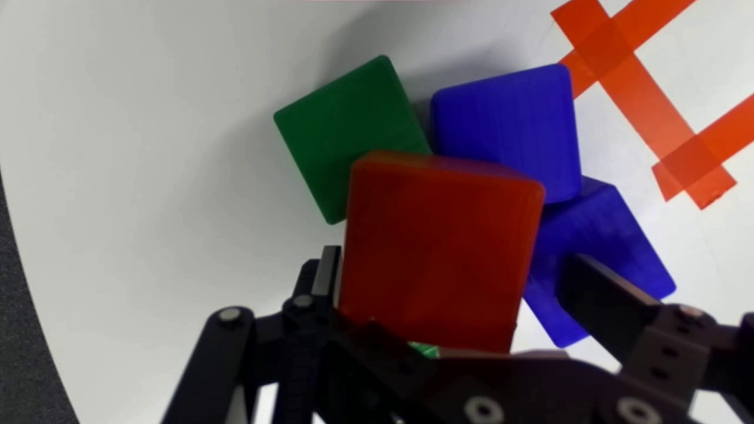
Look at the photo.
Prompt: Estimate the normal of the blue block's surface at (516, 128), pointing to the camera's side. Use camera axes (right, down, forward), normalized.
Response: (-0.10, 0.22, -0.97)

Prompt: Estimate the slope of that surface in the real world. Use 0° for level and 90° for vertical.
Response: 1 deg

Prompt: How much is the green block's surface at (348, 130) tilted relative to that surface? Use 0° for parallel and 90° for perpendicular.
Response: 1 deg

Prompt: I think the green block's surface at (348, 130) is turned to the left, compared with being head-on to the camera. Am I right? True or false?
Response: true

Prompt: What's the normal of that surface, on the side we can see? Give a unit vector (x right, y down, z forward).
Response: (-0.12, 0.23, -0.97)

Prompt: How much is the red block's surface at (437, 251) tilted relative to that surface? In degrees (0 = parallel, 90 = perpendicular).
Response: 1 deg

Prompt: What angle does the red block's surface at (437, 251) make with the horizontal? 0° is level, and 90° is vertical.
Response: 0 deg

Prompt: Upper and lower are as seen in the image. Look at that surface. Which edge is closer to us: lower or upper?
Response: upper

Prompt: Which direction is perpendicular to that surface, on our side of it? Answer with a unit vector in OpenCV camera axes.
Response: (-0.11, 0.22, -0.97)

